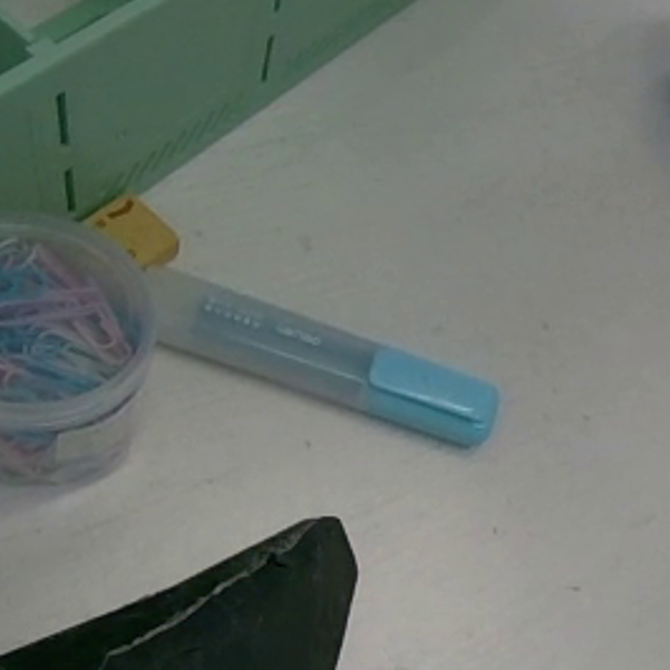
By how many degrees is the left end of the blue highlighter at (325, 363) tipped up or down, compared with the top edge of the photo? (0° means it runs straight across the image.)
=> Up by 20°.
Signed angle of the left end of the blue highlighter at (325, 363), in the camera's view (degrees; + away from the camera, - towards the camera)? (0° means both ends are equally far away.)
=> 3
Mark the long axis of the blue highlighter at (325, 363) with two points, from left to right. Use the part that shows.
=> (137, 295) and (494, 424)
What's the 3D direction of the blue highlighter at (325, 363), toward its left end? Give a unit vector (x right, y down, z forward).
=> x=-0.94, y=-0.35, z=0.05
